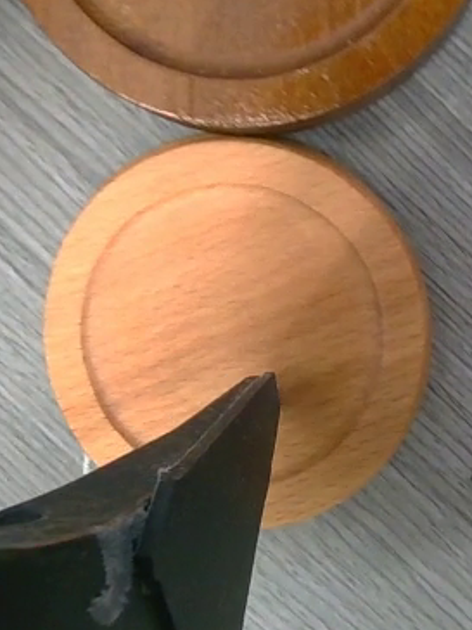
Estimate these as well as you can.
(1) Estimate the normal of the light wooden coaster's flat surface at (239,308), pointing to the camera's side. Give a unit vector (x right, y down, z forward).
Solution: x=-0.28, y=0.07, z=-0.96
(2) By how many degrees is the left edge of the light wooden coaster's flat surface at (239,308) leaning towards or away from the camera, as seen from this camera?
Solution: Away from the camera by 16 degrees.
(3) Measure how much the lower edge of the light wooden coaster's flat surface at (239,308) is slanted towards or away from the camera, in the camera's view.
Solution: Away from the camera by 4 degrees.
